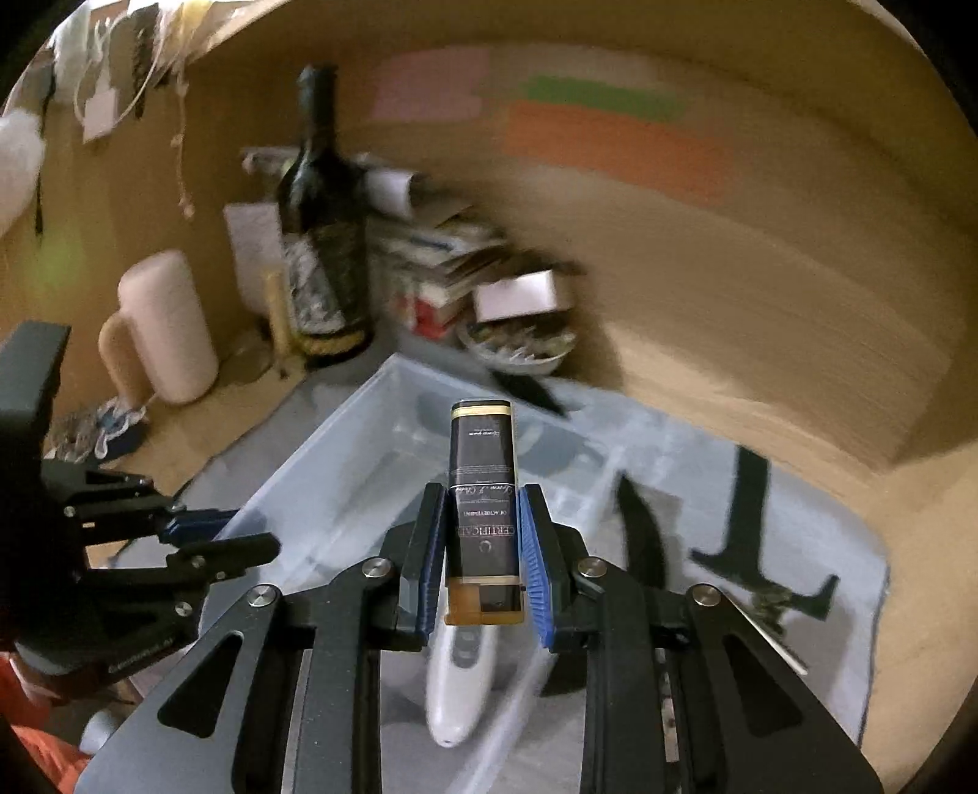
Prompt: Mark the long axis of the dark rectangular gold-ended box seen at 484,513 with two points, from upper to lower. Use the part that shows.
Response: 482,400 and 485,624

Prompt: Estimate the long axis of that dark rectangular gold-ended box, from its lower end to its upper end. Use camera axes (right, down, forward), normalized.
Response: (-0.02, -0.83, 0.56)

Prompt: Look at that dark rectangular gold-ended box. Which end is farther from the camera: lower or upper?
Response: Upper.

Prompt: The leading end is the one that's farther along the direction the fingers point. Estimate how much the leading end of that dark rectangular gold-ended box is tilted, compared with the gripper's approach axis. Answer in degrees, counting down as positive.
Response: -43

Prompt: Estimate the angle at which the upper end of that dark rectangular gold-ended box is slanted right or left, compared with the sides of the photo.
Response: Left by 1°.

